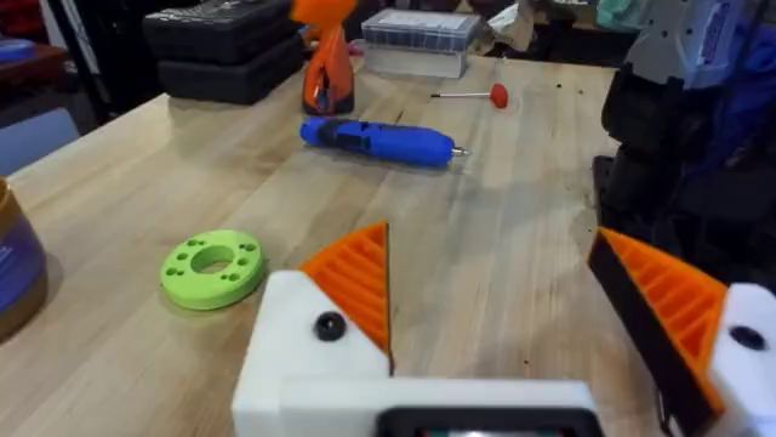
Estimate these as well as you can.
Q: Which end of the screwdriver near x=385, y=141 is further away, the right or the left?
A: the left end
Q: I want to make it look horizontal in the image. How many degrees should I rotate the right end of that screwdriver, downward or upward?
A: turn it upward by 9°
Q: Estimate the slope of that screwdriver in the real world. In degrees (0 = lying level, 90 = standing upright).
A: 1°
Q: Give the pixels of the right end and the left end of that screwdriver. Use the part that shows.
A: x=469, y=154 and x=300, y=127
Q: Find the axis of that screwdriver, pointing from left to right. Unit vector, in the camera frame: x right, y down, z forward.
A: (0.93, 0.20, -0.30)
